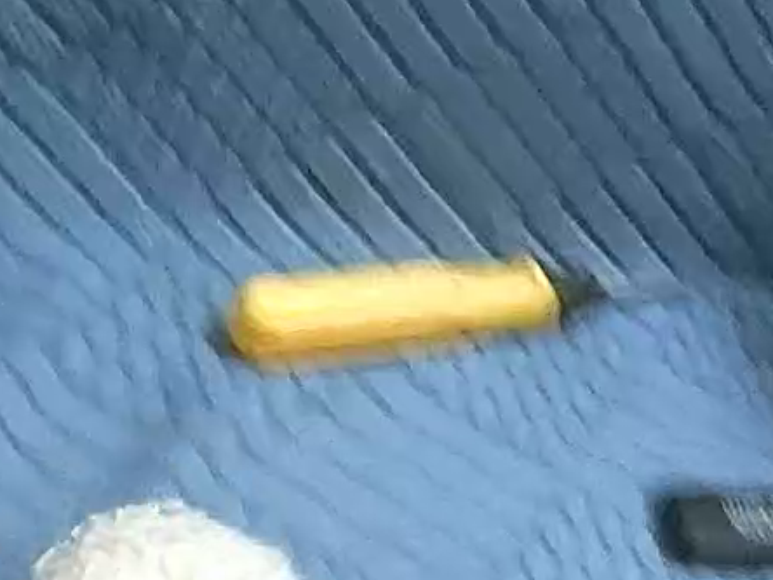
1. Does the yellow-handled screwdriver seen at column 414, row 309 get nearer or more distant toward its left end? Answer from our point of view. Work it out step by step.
Ends: left column 224, row 329; right column 604, row 290
Axis, right to left (right, down, forward): (-0.84, 0.08, -0.54)
Result: Nearer
